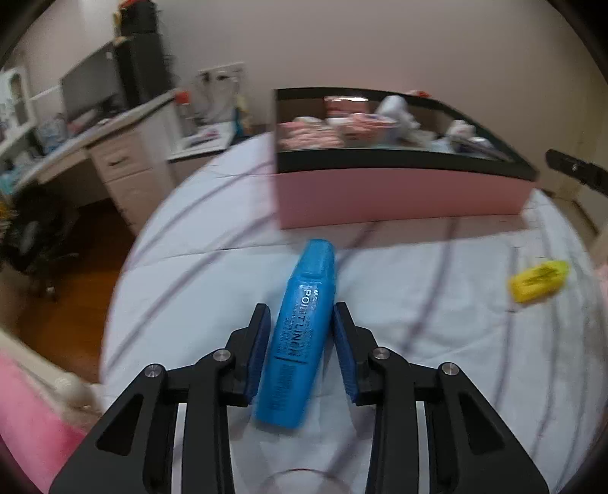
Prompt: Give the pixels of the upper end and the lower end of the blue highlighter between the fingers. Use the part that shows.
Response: (x=323, y=239) and (x=273, y=428)

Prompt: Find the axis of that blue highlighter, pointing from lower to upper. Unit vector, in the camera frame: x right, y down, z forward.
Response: x=0.23, y=-0.80, z=0.55

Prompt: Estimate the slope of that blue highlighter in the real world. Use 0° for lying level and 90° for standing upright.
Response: 8 degrees

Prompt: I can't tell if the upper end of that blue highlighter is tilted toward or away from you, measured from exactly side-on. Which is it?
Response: Away

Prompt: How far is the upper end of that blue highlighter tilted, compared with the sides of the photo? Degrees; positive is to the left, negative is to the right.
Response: -15

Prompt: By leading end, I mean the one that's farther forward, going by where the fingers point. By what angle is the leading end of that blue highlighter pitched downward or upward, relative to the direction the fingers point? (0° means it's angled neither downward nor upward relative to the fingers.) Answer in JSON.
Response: {"direction": "up", "degrees": 41}

